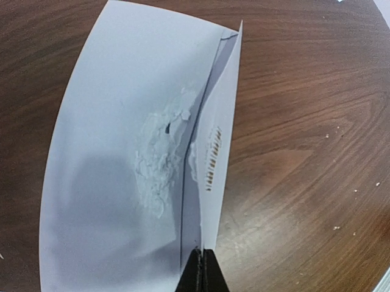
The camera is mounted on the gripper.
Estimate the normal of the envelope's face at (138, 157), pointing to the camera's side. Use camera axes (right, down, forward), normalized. [0.25, -0.11, -0.96]
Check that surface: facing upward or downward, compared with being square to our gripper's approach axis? Up
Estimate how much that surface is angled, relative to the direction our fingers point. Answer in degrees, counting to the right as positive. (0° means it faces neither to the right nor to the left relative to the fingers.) 19
